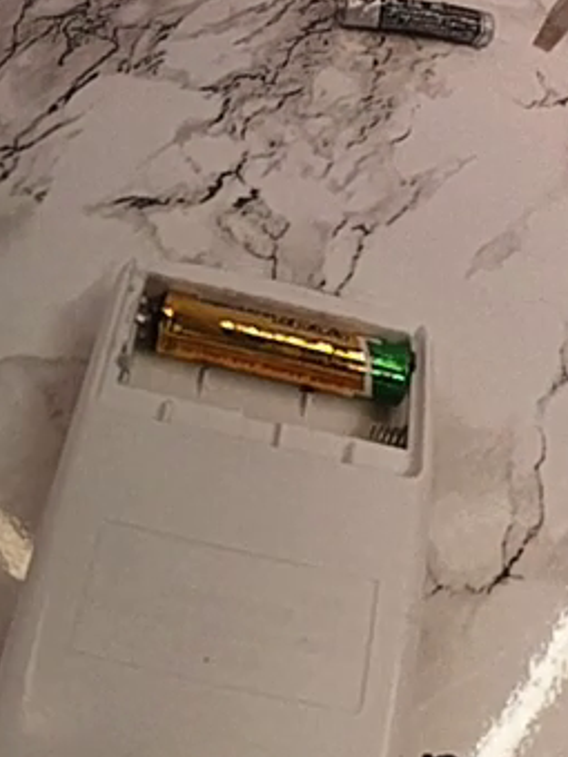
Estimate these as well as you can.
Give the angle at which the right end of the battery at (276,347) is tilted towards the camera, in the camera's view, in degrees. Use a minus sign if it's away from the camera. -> -7
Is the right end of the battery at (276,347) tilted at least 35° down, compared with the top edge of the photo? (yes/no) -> no
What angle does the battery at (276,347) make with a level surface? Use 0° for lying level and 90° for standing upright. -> 1°
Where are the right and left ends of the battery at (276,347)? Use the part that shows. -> (411,380) and (141,316)
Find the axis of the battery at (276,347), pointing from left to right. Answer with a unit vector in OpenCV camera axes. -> [0.97, 0.22, 0.13]
